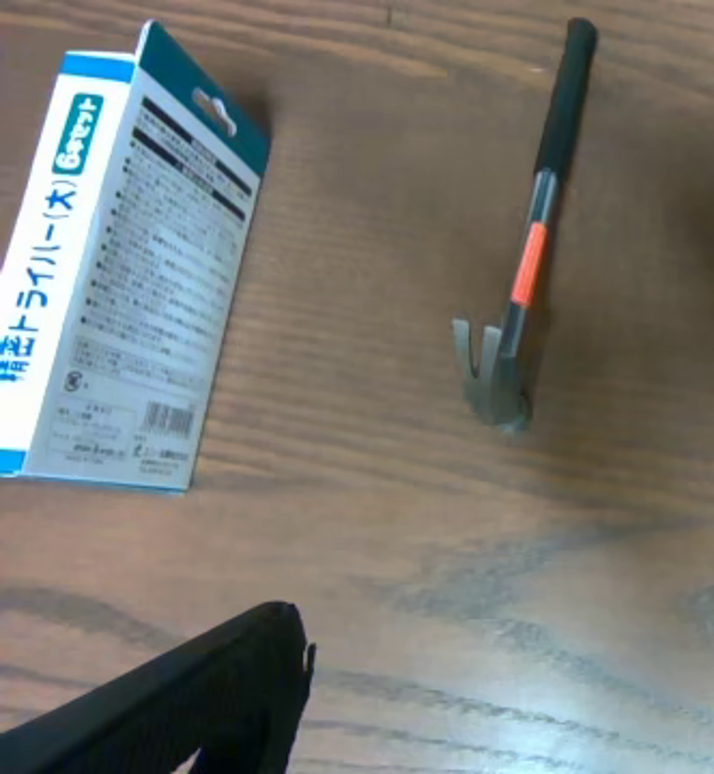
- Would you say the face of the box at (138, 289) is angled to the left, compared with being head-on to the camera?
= no
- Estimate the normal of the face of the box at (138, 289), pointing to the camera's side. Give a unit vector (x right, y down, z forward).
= x=0.92, y=0.11, z=-0.38
